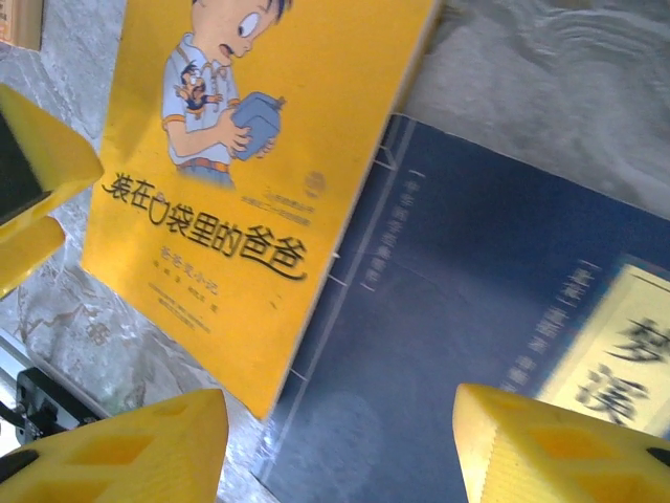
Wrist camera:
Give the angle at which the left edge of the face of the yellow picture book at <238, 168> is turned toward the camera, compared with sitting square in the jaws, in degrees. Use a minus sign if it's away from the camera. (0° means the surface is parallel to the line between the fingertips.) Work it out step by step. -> Normal (right, down, forward): (-0.46, 0.13, -0.88)
Line between the fingertips: (1.00, -0.02, -0.01)
Result: -27
